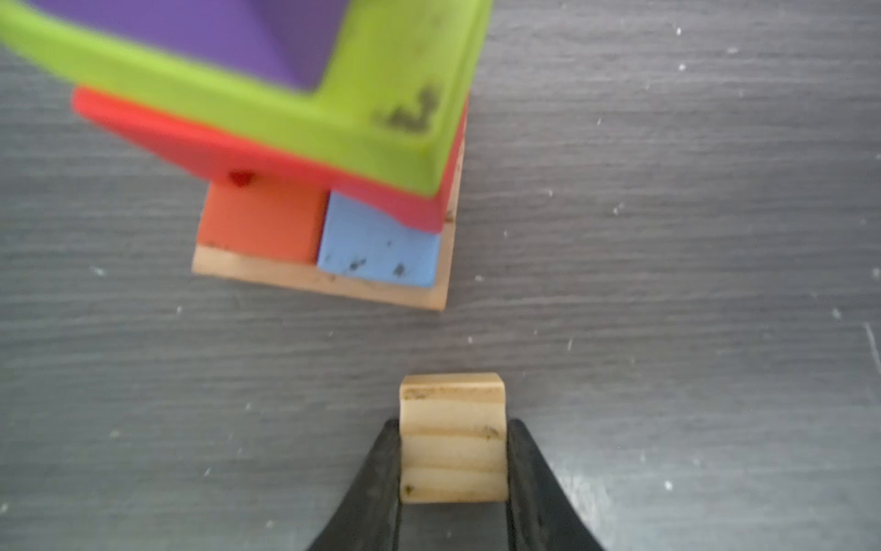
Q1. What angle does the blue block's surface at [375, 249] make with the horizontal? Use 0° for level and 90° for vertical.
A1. 4 degrees.

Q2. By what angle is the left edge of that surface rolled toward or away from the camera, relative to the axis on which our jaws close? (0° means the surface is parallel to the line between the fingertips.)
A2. Toward by 1 degree.

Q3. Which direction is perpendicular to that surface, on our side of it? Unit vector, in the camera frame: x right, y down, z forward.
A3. [-0.01, -0.03, -1.00]

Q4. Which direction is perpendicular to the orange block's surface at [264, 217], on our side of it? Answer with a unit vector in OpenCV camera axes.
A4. [-0.01, -0.01, -1.00]

